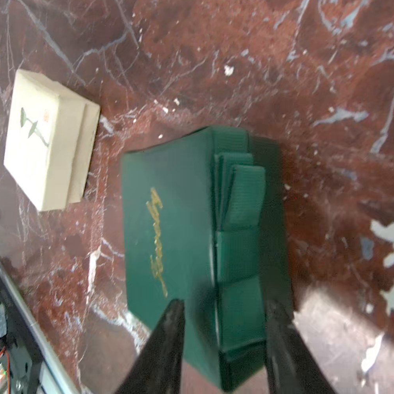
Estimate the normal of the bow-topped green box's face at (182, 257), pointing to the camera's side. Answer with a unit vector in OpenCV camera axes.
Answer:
x=-0.83, y=0.07, z=-0.55
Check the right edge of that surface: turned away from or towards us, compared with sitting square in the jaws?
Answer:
Towards us.
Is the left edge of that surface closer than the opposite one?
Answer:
No.
